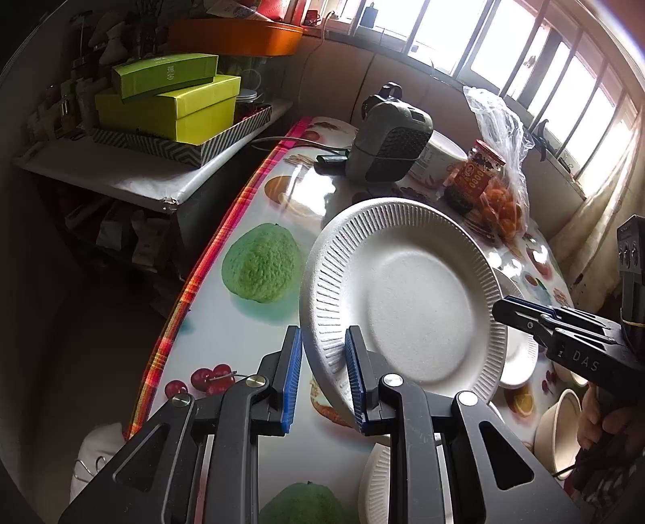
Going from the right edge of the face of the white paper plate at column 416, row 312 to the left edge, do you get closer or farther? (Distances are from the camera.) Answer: Closer
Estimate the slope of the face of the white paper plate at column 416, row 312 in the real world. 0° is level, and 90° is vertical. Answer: 10°
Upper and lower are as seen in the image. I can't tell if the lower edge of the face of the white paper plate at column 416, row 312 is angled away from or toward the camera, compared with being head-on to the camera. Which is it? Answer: Toward
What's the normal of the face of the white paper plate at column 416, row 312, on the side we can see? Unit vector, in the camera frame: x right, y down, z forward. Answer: x=0.27, y=-0.44, z=-0.85
